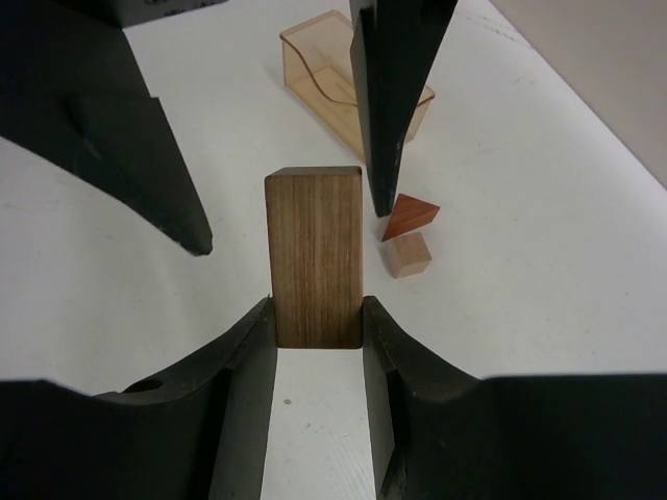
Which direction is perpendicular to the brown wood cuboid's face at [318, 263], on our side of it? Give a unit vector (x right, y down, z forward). x=-0.04, y=0.27, z=-0.96
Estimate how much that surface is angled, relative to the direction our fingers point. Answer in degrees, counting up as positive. 34
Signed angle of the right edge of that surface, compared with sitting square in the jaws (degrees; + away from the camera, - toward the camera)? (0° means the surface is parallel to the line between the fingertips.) -2
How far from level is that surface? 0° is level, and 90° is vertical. 43°
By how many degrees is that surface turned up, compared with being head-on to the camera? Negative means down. -18
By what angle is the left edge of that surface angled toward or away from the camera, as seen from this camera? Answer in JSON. {"direction": "away", "degrees": 4}
